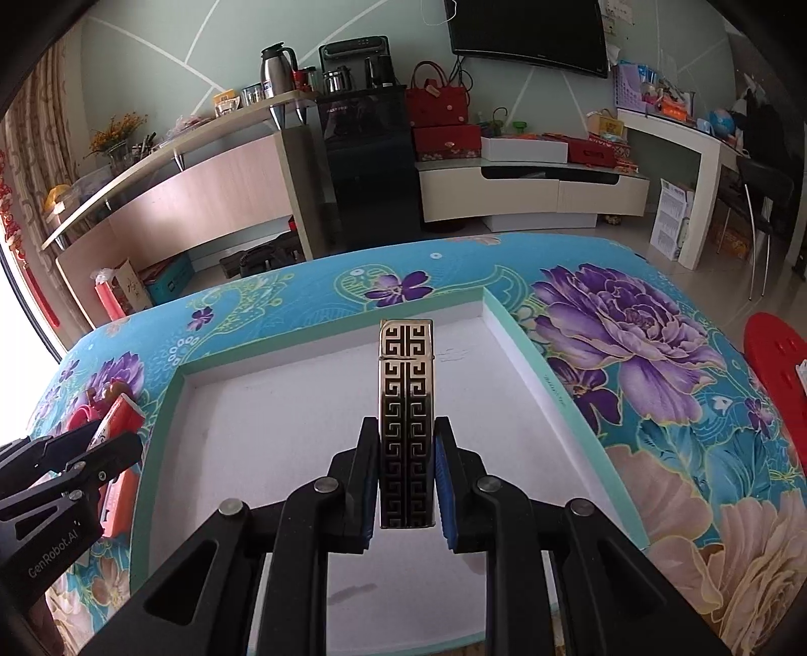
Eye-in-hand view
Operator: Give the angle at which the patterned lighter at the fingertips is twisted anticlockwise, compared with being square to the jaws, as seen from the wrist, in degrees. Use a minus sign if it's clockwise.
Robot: 3
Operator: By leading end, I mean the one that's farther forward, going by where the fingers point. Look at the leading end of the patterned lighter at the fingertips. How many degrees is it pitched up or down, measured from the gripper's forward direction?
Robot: 60 degrees up
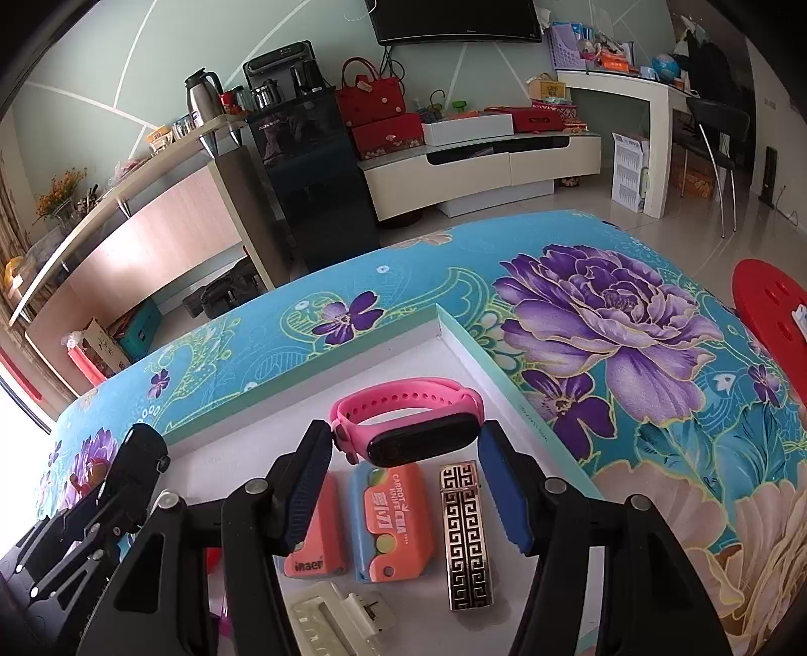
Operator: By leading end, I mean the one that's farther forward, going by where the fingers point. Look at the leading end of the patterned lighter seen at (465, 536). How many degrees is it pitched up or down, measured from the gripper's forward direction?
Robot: 32 degrees up
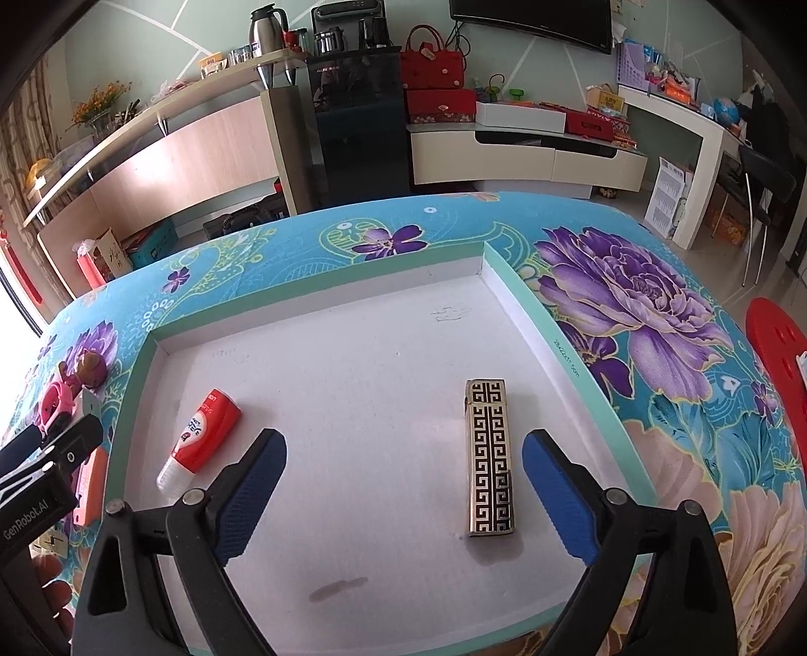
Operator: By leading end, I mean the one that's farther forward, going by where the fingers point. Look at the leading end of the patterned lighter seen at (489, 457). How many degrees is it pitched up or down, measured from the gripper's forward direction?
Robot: 36 degrees up
